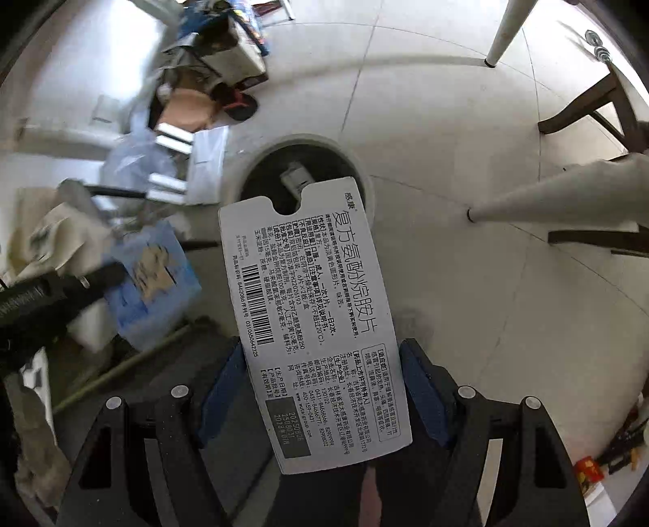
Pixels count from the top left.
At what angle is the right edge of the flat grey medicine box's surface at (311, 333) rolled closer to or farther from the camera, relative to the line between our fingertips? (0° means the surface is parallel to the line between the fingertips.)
1 degree farther from the camera
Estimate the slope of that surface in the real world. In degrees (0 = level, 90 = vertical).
20 degrees
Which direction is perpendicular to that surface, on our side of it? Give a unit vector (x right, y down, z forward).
(0.03, -0.16, -0.99)
